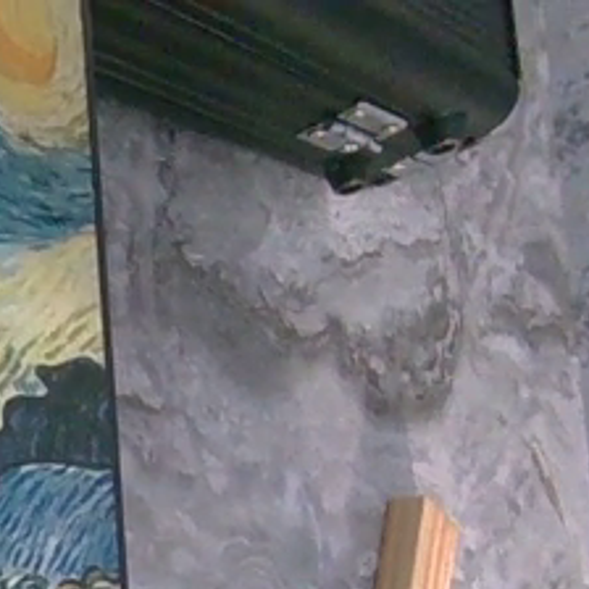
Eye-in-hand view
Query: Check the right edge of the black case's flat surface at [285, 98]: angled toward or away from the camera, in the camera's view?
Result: Away.
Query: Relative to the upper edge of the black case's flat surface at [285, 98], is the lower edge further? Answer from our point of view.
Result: Yes.
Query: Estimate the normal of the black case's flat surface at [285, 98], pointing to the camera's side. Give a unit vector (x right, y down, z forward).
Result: (0.19, 0.94, -0.29)
